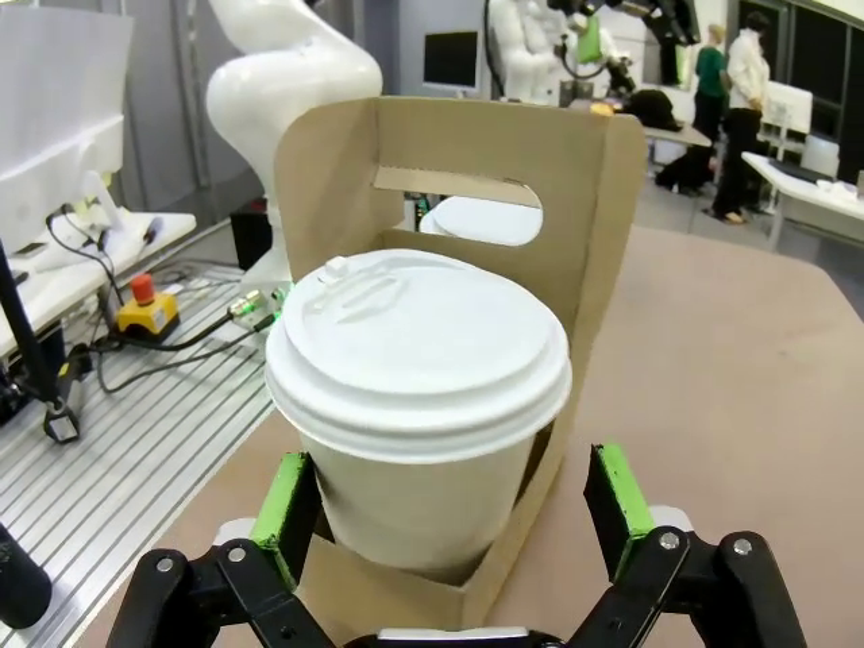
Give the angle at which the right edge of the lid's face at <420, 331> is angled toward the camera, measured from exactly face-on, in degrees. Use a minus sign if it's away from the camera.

4

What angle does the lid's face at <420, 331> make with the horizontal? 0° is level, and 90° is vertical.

1°

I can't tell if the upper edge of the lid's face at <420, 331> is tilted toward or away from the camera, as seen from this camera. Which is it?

Away

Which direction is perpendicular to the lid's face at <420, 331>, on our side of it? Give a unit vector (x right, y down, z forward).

(-0.02, -0.85, -0.52)

